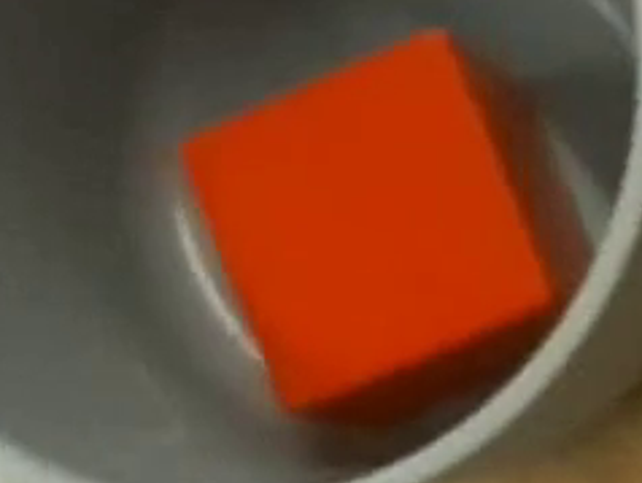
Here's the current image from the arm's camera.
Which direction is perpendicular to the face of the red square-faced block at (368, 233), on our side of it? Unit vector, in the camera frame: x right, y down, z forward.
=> x=-0.41, y=-0.15, z=-0.90
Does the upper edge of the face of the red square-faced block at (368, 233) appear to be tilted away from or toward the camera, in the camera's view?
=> Away from the camera.
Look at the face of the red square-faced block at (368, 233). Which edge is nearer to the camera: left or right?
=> The right edge.
